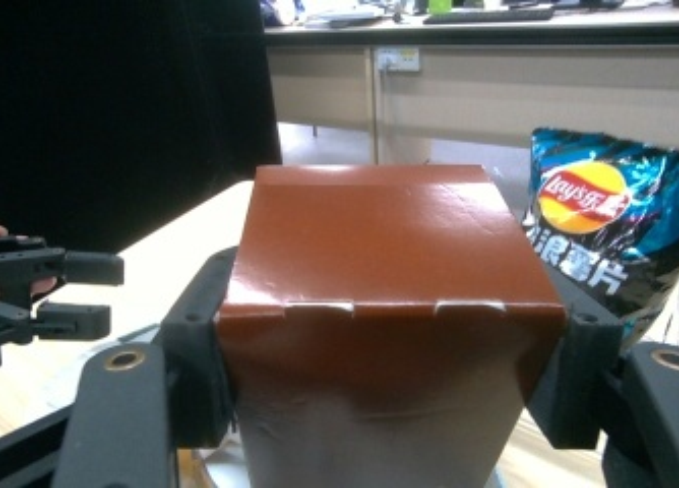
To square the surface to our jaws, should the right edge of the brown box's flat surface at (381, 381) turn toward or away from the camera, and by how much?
Turn it 1° toward the camera
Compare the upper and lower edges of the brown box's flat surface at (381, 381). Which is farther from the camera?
The lower edge
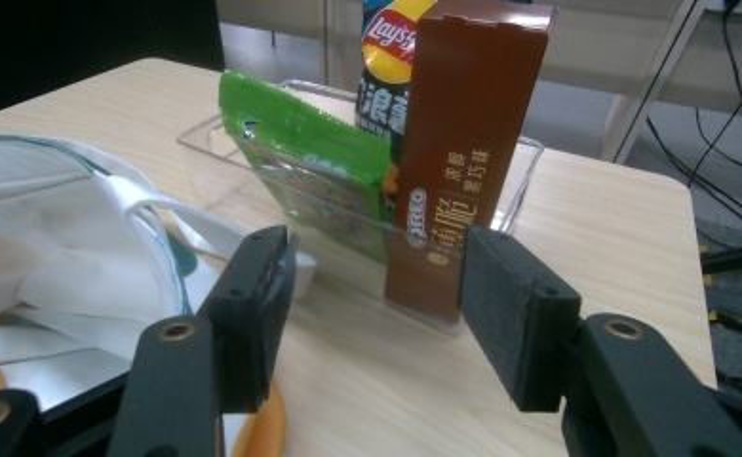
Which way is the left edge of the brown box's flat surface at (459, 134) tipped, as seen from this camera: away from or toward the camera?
Away from the camera
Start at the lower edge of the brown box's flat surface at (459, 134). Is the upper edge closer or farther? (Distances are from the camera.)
Closer
